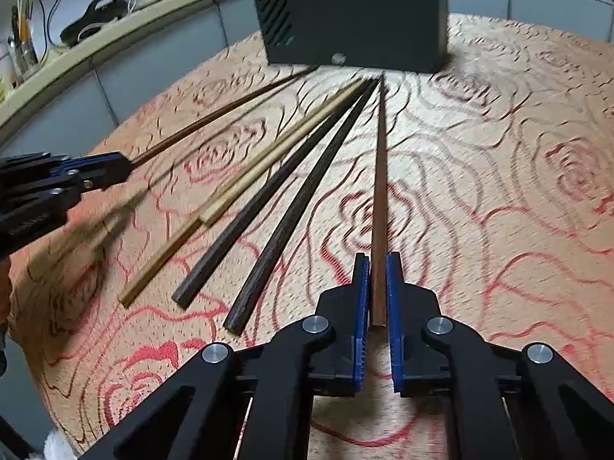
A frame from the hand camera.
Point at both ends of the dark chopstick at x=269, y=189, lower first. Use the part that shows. x=177, y=304 and x=371, y=80
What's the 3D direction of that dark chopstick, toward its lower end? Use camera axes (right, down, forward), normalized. (-0.50, 0.72, -0.49)
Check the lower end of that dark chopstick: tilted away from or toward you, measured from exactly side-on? Toward me
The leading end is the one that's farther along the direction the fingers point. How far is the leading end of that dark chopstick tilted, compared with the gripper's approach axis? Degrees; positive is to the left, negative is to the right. -24
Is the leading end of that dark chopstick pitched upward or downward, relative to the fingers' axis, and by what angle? Upward by 28 degrees
